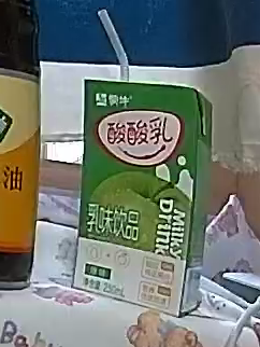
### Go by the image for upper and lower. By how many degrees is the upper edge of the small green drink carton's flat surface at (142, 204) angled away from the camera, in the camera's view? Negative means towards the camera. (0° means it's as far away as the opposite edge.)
3

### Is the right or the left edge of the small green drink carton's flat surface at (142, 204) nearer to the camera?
The right edge.

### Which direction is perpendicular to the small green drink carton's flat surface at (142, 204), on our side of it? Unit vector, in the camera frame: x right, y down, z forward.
(-0.33, -0.09, -0.94)

